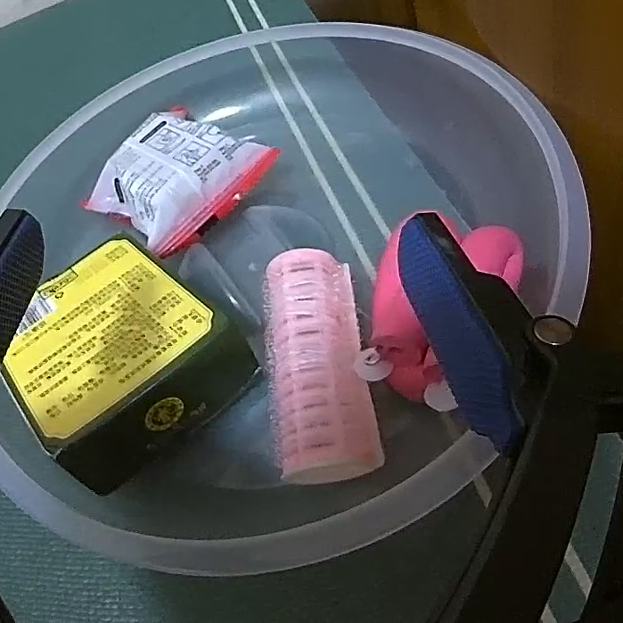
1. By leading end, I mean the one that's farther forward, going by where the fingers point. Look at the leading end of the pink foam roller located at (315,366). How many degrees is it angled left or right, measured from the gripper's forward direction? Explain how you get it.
Ends: upper (298,248); lower (330,482)
Axis, lower to upper (right, down, forward): (-0.14, -0.89, 0.43)
Fingers: (-0.15, -0.65, 0.75)
Result: left by 2 degrees
